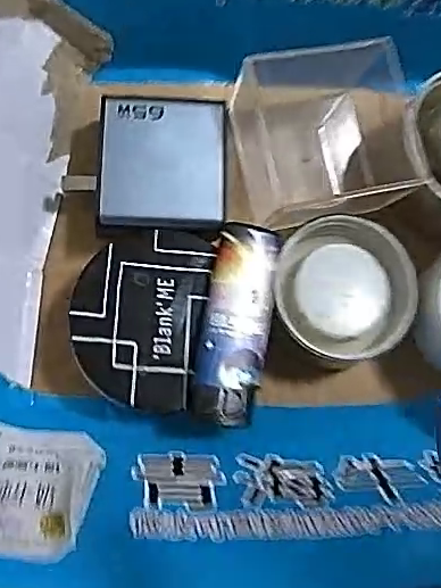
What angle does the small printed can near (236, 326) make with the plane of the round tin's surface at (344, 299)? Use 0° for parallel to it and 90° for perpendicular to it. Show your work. Ends: lower (218, 424); upper (252, 227)
Axis, upper to lower (right, down, forward): (-0.16, 0.95, -0.27)
Other normal: (0.14, -0.14, -0.98)
Result: 7 deg
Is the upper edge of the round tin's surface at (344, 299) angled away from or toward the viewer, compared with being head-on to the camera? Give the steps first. Normal (right, down, forward): (0.14, -0.14, -0.98)
Result: Away
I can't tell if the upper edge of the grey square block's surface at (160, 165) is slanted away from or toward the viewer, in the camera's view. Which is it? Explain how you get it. Normal (right, down, forward): (0.12, -0.13, -0.98)
Result: Away
